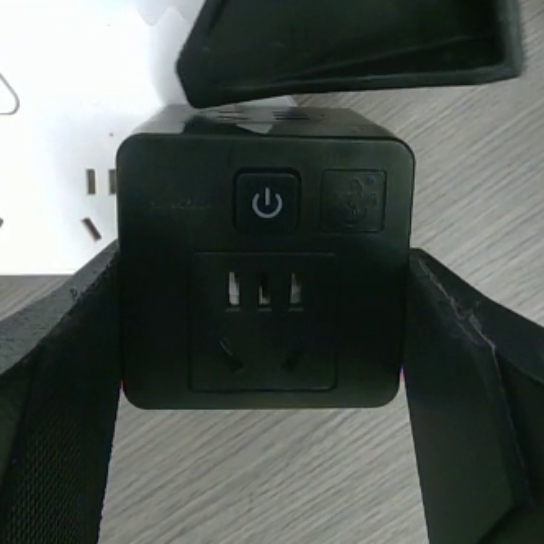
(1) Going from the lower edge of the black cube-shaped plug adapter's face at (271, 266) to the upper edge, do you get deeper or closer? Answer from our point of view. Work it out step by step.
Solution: Normal (right, down, forward): x=-0.03, y=0.31, z=-0.95
Result: closer
